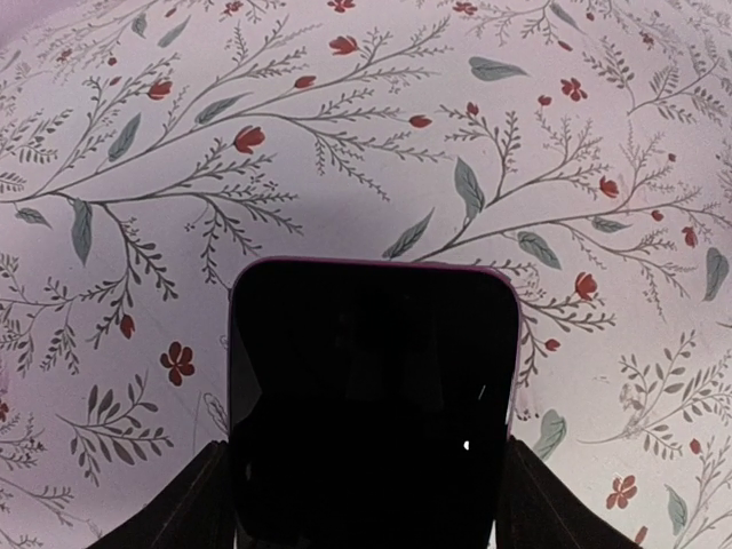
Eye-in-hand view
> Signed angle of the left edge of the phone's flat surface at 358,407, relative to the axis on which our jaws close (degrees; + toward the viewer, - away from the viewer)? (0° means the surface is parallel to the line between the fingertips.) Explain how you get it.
Normal (right, down, forward): (-0.07, -0.05, -1.00)
Line between the fingertips: (1.00, 0.00, 0.00)
Result: -4
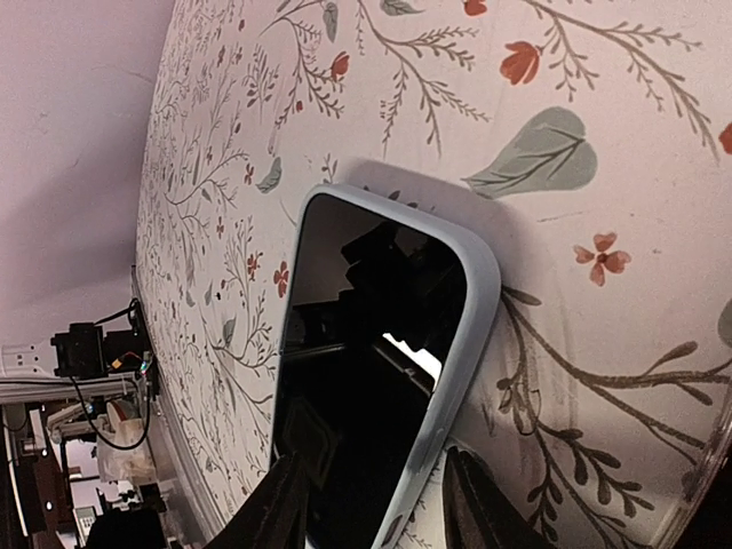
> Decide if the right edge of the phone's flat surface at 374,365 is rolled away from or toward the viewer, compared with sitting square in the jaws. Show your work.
Normal (right, down, forward): (-0.76, 0.05, -0.65)
Line between the fingertips: (1.00, -0.02, -0.01)
Result: Toward.
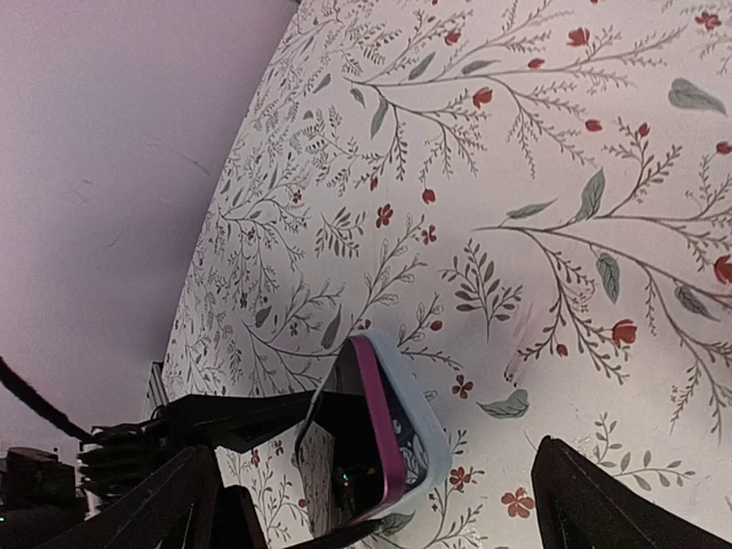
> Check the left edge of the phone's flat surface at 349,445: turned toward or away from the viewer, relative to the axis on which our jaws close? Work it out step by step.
Normal (right, down, forward): (-0.92, -0.05, -0.39)
Line between the fingertips: (1.00, -0.02, -0.01)
Result: Away.
